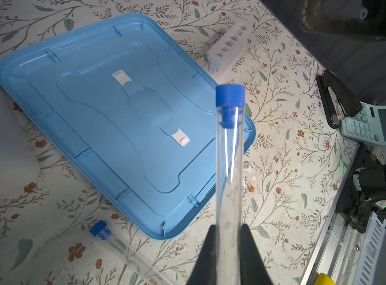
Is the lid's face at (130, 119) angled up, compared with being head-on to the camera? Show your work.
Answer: Normal (right, down, forward): x=0.12, y=-0.35, z=-0.93
Result: yes
